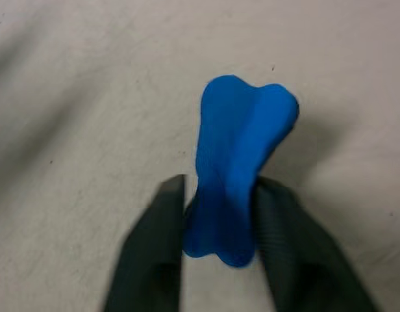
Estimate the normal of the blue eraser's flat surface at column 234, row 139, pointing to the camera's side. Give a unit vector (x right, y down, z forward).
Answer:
(-0.20, -0.13, -0.97)
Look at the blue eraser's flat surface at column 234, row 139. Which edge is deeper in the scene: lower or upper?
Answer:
The upper edge.
